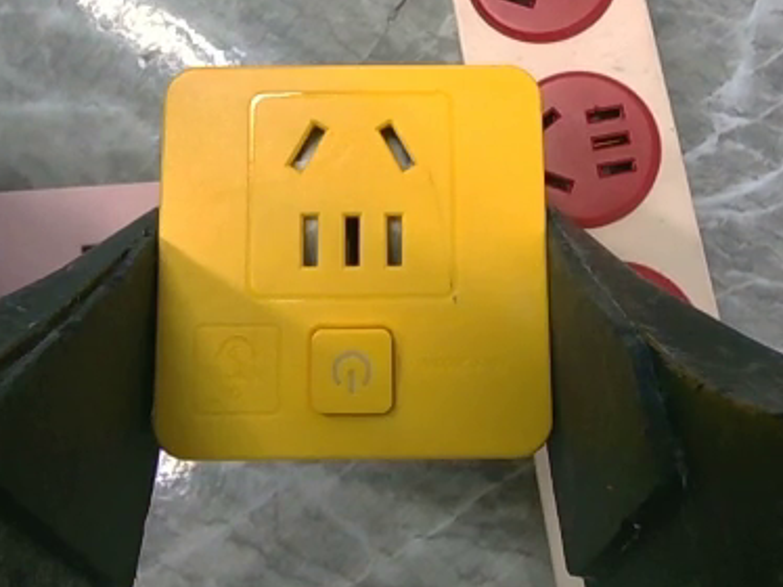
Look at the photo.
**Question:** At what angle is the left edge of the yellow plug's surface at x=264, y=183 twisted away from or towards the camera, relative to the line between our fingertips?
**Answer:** towards the camera by 2 deg

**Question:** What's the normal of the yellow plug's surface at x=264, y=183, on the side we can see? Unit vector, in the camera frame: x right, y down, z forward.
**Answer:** [0.02, 0.07, -1.00]

